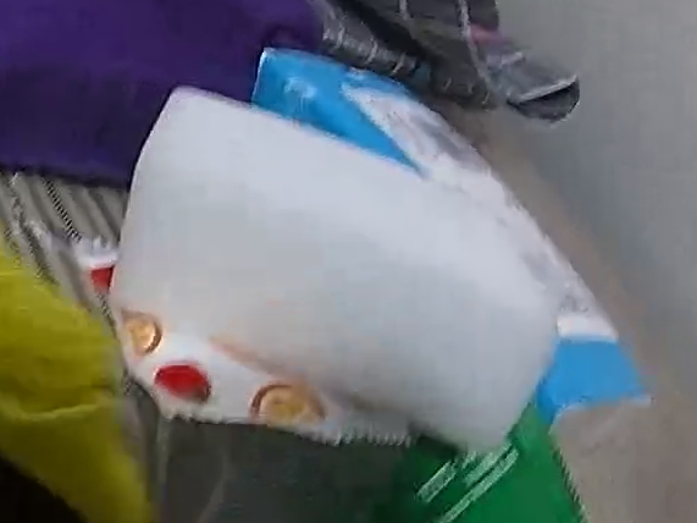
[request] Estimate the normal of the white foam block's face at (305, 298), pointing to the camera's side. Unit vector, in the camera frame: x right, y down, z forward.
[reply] [0.10, 0.34, -0.94]
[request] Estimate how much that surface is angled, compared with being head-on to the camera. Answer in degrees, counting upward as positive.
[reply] -22
